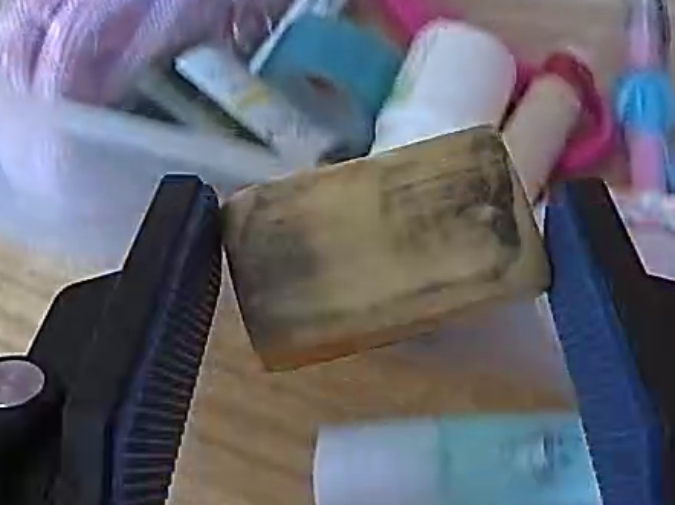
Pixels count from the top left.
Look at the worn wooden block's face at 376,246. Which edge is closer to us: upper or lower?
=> lower
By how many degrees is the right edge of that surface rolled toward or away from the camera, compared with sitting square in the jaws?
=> 1° toward
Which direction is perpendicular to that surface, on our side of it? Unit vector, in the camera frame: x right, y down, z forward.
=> x=-0.06, y=-0.28, z=-0.96
